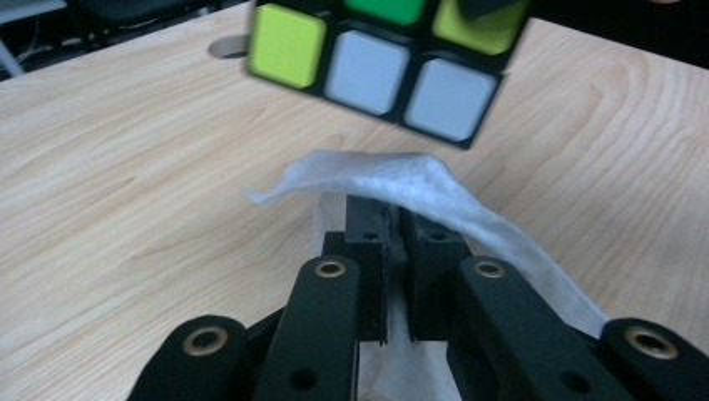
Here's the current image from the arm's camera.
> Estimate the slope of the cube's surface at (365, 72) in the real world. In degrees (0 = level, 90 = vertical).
71°
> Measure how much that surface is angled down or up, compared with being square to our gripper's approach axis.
Down by 12°
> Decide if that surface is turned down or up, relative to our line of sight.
Down
